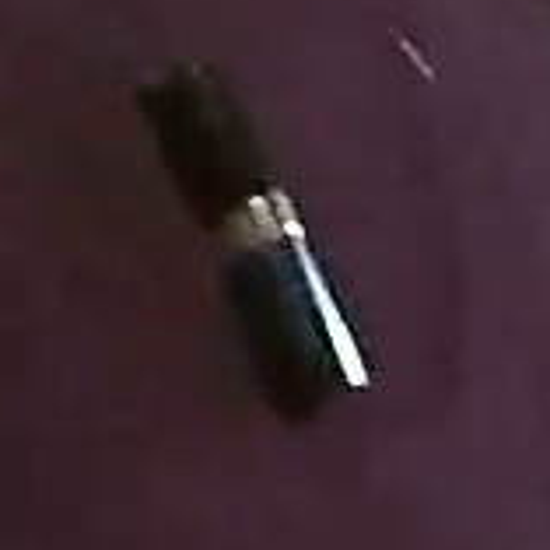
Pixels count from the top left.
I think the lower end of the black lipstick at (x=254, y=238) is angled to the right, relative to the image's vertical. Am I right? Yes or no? yes
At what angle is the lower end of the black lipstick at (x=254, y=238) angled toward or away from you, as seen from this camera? 5 degrees toward me
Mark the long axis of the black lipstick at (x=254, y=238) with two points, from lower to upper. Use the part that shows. (x=334, y=410) and (x=168, y=70)
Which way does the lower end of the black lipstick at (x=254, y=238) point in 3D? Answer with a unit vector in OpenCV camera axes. (0.48, 0.88, -0.07)
